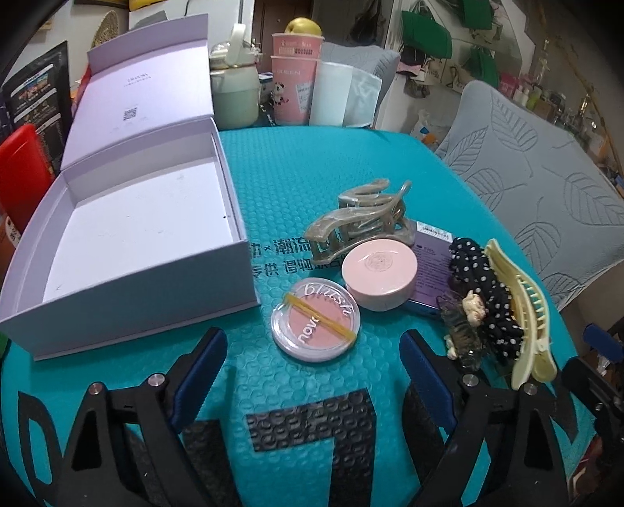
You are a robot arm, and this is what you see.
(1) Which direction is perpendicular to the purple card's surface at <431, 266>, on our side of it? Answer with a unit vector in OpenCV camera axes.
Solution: x=0.10, y=-0.65, z=-0.75
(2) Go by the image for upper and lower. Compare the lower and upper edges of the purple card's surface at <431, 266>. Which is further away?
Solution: upper
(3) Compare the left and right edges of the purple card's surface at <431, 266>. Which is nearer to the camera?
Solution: left
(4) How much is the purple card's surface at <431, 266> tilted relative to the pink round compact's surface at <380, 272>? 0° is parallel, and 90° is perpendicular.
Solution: 23 degrees
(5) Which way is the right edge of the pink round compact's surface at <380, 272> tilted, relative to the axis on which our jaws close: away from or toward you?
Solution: toward
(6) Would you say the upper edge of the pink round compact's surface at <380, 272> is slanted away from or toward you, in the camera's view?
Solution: away
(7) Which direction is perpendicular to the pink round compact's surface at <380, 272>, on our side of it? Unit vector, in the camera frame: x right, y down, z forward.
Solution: x=-0.28, y=-0.69, z=-0.67
